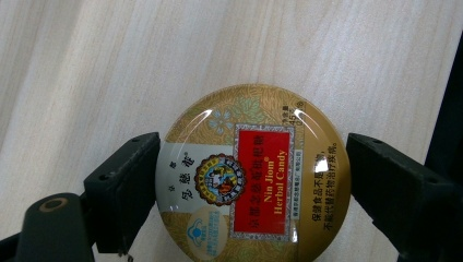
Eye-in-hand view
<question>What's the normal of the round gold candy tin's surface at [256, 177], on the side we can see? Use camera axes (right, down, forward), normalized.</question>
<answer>(-0.02, -0.01, -1.00)</answer>
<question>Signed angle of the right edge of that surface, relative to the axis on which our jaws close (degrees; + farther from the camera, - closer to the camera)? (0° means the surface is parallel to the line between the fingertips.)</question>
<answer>-1</answer>
